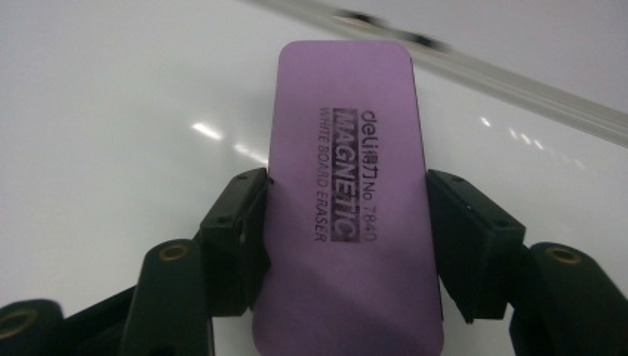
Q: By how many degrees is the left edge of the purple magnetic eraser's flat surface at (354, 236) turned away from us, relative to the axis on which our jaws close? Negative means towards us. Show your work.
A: Normal (right, down, forward): (-0.05, -0.33, -0.94)
Line between the fingertips: (1.00, 0.01, 0.01)
Result: 3
